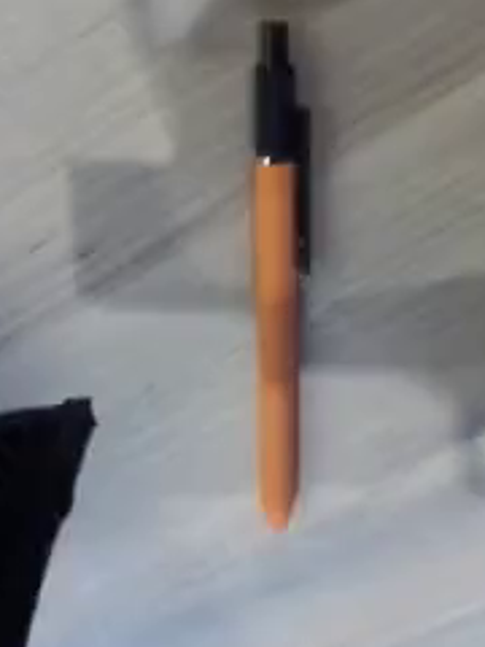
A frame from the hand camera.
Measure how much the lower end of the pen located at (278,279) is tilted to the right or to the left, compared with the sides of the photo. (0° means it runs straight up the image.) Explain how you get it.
Ends: lower (277,529); upper (279,22)
Result: 0 degrees

